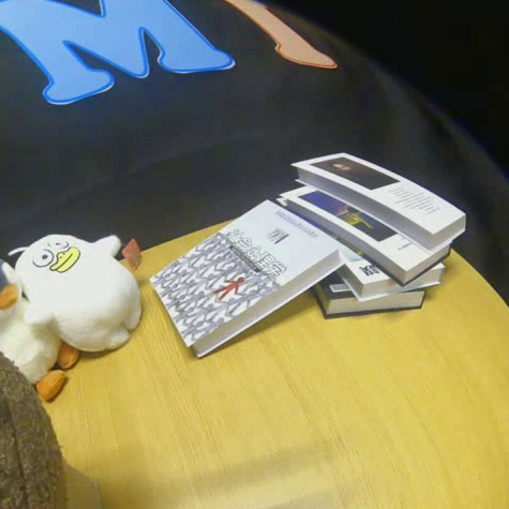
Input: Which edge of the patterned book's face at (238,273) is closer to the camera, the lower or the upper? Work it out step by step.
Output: Normal (right, down, forward): (-0.36, -0.68, -0.64)
Result: lower
